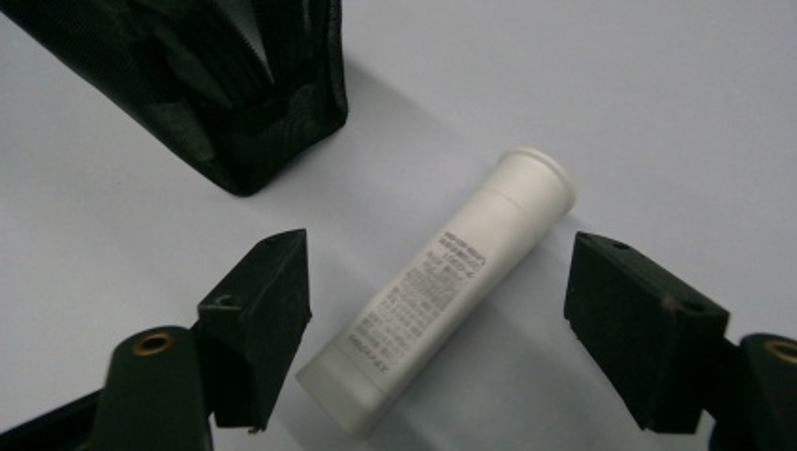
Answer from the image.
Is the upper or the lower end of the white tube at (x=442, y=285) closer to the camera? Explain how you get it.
Ends: upper (x=555, y=162); lower (x=325, y=411)
Axis, lower to upper (right, down, forward): x=0.68, y=-0.65, z=0.33
Result: lower

